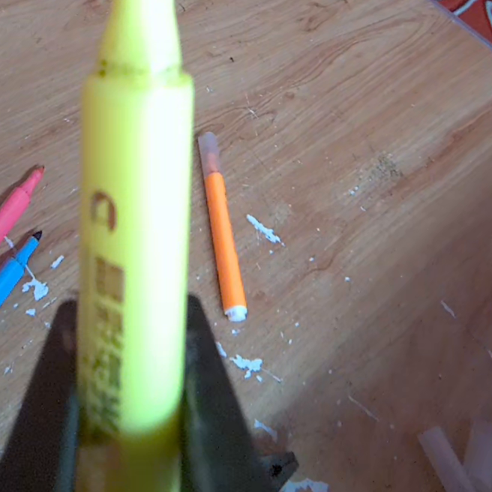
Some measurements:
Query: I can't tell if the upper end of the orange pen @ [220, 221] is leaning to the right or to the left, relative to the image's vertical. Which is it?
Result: left
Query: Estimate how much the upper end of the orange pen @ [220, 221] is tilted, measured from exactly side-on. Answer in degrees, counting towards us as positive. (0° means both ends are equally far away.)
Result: -25
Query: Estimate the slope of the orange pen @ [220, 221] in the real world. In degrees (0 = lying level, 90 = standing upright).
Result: 1 degree
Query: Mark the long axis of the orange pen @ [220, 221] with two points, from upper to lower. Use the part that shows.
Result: [205, 132] and [237, 321]
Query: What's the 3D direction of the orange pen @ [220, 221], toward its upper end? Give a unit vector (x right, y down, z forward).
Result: x=-0.16, y=-0.91, z=0.38
